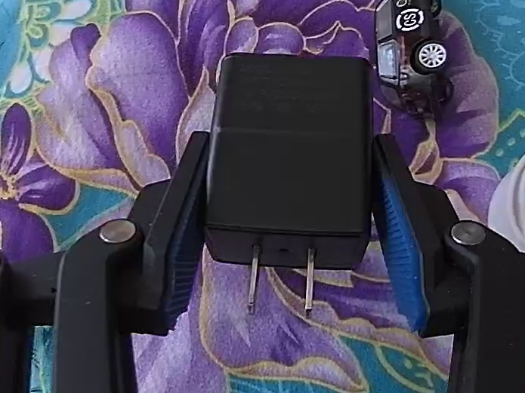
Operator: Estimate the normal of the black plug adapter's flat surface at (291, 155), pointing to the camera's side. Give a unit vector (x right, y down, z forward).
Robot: (-0.03, -0.28, -0.96)
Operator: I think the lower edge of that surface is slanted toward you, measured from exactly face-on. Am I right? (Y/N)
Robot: Y
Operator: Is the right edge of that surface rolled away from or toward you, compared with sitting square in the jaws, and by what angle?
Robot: 0°
